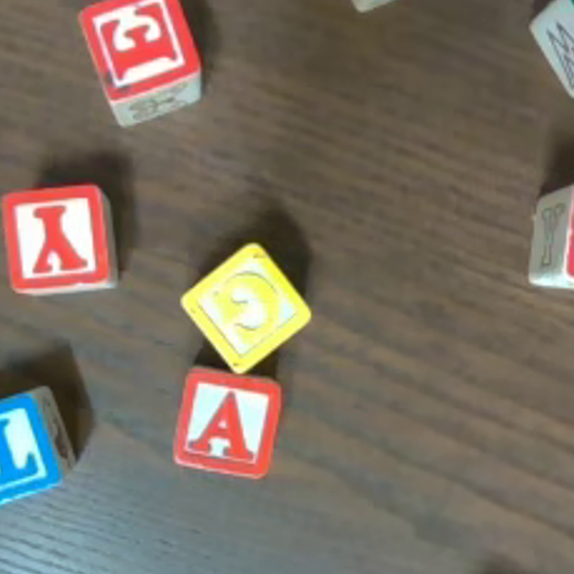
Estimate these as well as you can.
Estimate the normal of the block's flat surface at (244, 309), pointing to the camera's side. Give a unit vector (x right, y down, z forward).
x=0.11, y=-0.03, z=-0.99
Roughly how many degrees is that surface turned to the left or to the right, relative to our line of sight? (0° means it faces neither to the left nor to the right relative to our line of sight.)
right by 3°
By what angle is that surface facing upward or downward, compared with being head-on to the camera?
0°
